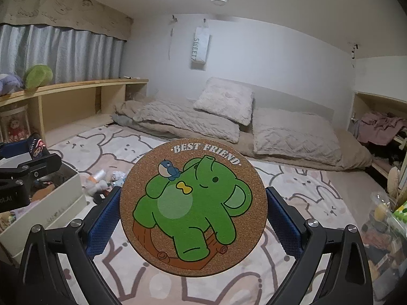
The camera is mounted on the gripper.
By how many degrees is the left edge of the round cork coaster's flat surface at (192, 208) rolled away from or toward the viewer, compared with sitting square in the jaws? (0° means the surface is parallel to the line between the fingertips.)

Away by 1 deg.

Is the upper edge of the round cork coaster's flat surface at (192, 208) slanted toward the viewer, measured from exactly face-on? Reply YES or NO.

NO

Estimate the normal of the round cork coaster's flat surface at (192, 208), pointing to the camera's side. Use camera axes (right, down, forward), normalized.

x=0.04, y=-0.50, z=-0.86

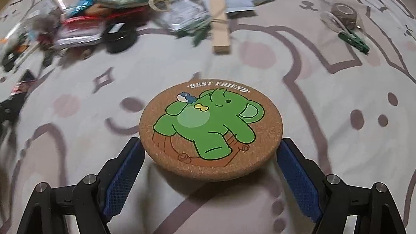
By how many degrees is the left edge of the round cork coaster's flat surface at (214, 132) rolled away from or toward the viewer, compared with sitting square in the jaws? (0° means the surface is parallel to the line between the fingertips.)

0 deg.

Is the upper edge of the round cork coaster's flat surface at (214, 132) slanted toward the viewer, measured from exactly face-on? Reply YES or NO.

NO

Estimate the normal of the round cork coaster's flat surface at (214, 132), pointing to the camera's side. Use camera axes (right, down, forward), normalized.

x=-0.02, y=-0.65, z=-0.76

